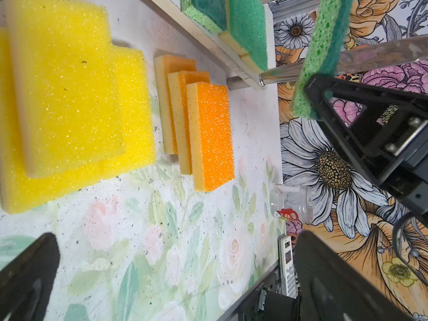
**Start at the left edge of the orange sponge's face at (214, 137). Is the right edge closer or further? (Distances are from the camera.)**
further

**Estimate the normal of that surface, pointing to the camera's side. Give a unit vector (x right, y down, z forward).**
[0.83, 0.01, -0.56]

